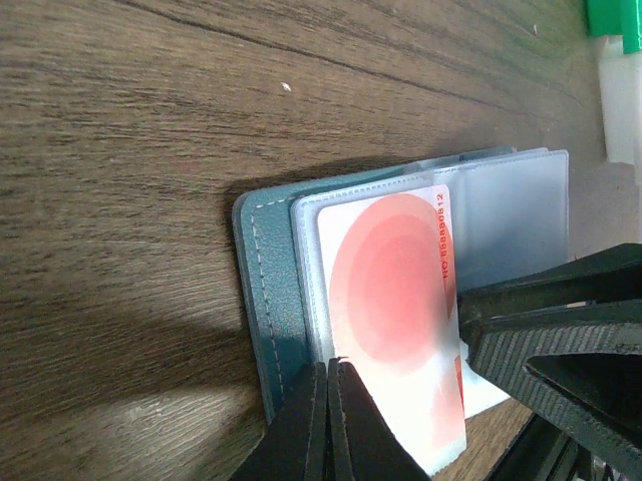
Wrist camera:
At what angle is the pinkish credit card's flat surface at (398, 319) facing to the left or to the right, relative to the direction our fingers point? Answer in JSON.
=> {"direction": "right", "degrees": 42}
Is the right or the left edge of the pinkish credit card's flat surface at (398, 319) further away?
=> The right edge
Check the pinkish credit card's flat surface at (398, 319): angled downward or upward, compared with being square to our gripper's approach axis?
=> Up
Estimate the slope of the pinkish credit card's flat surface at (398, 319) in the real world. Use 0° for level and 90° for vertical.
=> 5 degrees
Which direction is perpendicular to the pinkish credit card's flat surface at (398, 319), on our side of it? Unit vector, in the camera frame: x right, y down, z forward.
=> [0.63, 0.03, -0.77]
